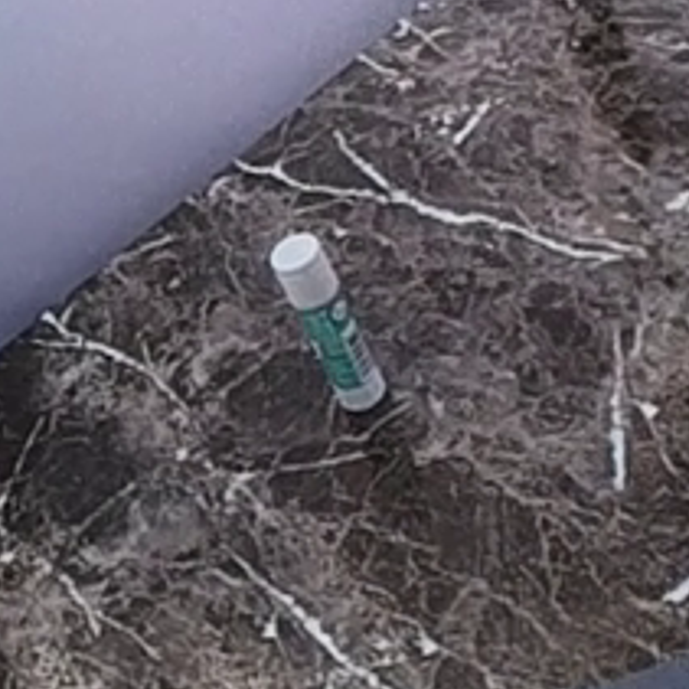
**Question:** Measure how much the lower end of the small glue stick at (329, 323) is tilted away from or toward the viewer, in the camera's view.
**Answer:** 39° away.

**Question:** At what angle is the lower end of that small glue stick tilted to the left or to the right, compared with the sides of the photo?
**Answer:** 26° right.

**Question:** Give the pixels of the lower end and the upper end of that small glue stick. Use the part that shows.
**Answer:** (370, 410) and (286, 238)

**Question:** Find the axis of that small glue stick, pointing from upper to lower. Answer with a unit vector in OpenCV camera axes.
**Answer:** x=0.34, y=0.69, z=0.64

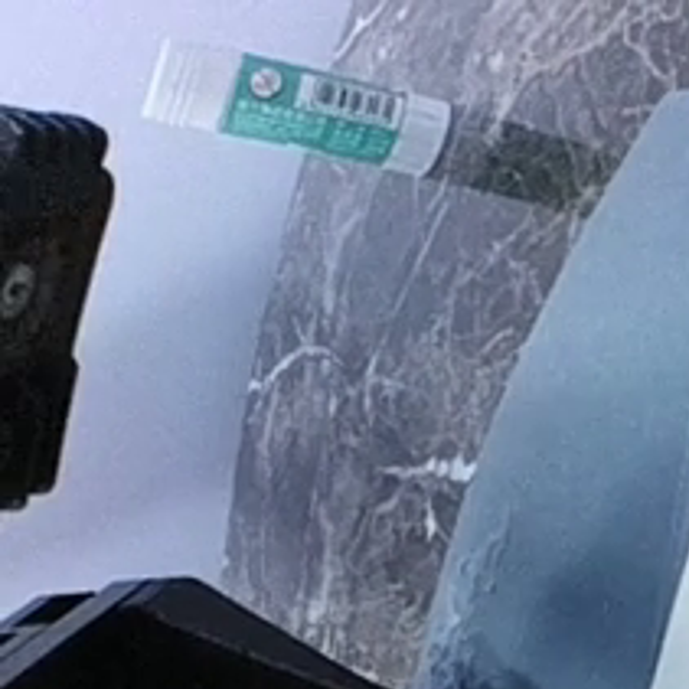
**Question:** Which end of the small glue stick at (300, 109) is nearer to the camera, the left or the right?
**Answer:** Left.

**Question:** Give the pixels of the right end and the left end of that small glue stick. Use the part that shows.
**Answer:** (444, 144) and (153, 80)

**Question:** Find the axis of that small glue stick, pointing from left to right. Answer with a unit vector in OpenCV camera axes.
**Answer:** x=0.95, y=0.17, z=0.25

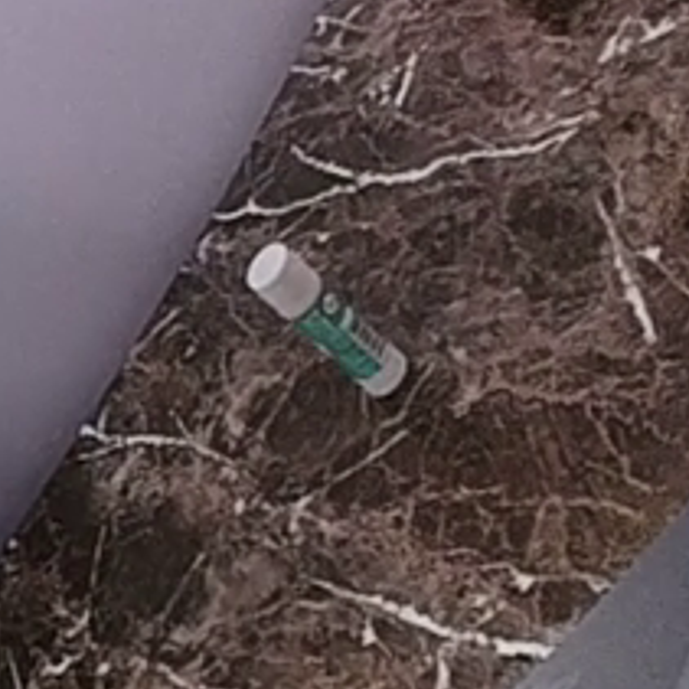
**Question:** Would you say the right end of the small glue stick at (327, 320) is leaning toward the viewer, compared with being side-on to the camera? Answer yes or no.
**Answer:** No.

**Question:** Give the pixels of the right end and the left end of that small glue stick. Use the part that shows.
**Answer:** (395, 387) and (258, 255)

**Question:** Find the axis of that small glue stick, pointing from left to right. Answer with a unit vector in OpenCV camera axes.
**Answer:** x=0.59, y=0.54, z=0.59

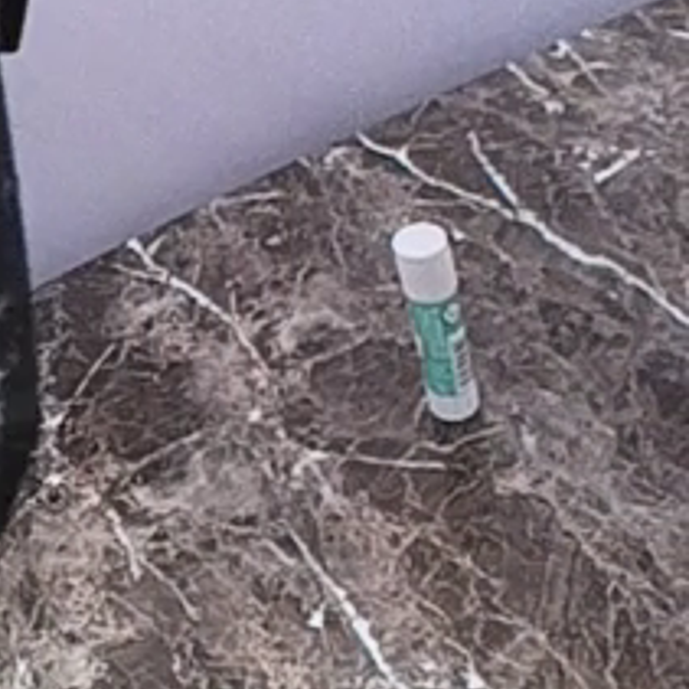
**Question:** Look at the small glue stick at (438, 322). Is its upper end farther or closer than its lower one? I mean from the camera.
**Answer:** Closer.

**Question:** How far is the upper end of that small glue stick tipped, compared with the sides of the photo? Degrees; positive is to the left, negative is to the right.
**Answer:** 12

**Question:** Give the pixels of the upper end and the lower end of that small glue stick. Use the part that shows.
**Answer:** (415, 223) and (457, 421)

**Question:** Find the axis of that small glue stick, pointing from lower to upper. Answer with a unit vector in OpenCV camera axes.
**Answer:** x=-0.20, y=-0.75, z=-0.64

